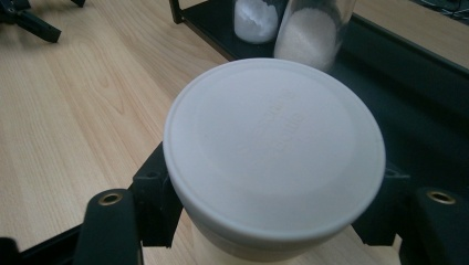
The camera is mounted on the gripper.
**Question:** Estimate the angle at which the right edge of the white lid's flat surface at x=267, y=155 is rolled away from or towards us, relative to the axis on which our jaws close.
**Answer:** 2 degrees away from us

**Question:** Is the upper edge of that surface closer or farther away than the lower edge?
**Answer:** Farther away

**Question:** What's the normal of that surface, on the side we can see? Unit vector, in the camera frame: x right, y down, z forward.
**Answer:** [0.04, -0.57, -0.82]

